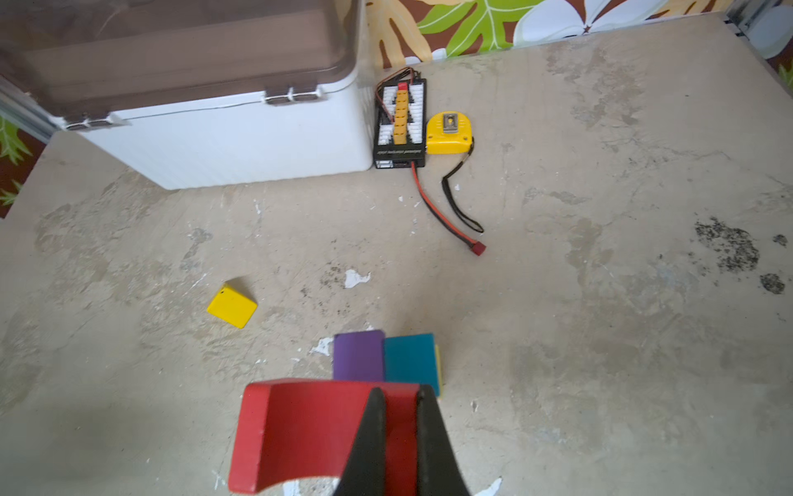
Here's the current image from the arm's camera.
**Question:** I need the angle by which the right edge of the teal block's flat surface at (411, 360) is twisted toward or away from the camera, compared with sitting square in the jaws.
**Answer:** 8° toward

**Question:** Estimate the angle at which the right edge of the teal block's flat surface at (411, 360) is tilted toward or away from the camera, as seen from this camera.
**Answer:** 4° toward

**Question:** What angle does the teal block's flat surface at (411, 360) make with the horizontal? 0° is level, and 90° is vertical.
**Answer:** 1°

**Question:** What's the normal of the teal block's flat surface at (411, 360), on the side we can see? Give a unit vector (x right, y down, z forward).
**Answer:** (-0.12, -0.39, -0.91)

